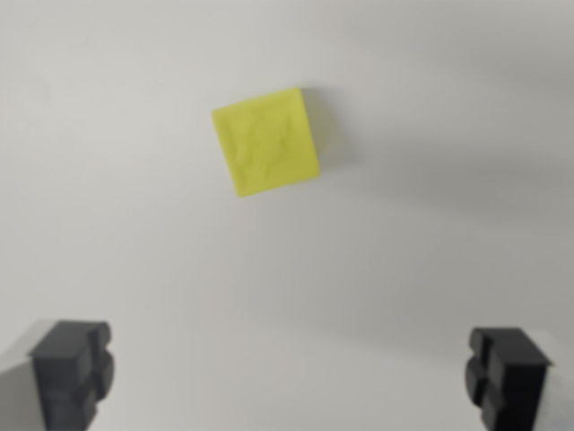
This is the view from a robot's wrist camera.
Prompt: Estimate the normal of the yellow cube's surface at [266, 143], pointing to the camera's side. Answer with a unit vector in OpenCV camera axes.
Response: [-0.05, 0.19, -0.98]

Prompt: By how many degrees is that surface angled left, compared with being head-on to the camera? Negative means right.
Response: 5

